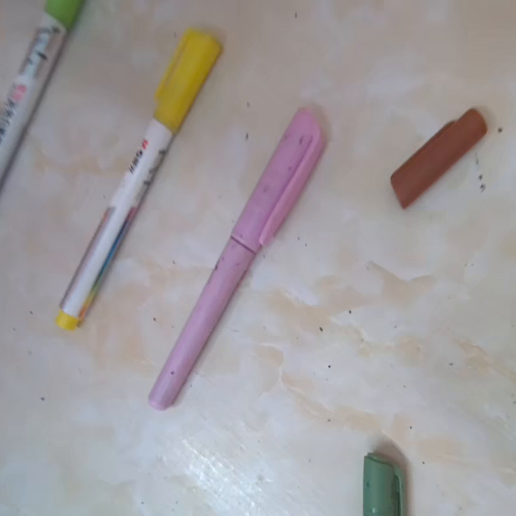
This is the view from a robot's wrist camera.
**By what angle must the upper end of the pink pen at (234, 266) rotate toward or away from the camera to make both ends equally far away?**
turn it 7° away from the camera

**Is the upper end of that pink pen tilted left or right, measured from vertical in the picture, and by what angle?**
29° right

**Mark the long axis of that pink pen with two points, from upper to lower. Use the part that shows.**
(317, 119) and (154, 408)

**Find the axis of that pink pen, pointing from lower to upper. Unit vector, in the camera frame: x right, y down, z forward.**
[0.53, -0.84, -0.07]

